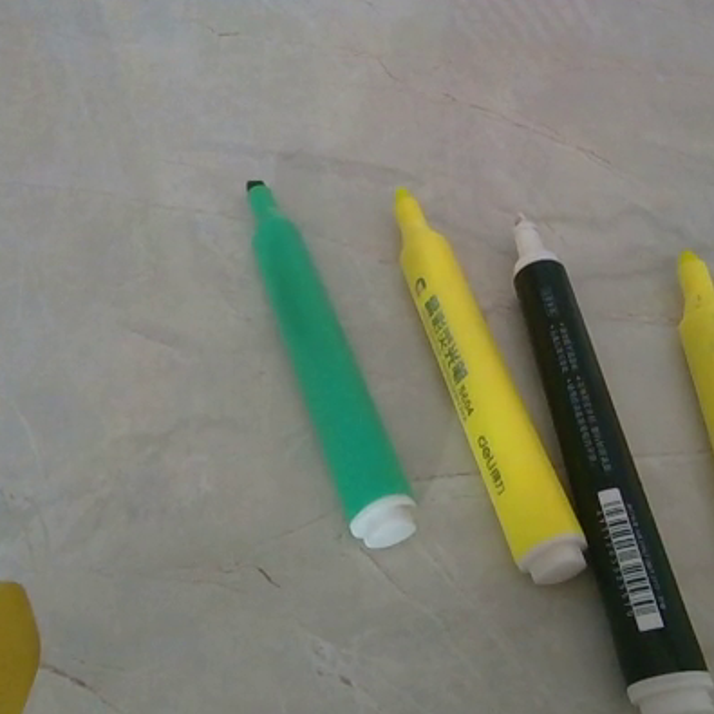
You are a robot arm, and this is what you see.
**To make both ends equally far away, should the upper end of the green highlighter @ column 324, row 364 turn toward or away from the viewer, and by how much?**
turn it toward the viewer by 40 degrees

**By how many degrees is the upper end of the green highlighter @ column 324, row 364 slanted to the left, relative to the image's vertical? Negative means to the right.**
22

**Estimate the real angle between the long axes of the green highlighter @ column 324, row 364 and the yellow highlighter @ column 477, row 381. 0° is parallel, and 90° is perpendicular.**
5 degrees

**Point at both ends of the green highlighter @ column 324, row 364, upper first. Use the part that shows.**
column 252, row 181 and column 395, row 544

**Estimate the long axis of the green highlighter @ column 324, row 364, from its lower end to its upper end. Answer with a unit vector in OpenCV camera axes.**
[-0.32, -0.74, 0.59]

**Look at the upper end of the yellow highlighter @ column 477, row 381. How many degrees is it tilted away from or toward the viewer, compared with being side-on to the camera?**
away from the viewer by 35 degrees

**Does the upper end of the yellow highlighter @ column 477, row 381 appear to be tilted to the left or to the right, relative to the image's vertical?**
to the left

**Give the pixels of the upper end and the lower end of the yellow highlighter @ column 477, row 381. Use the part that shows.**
column 397, row 189 and column 560, row 582

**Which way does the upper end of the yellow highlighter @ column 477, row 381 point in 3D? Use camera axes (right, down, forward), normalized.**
[-0.23, -0.77, 0.60]

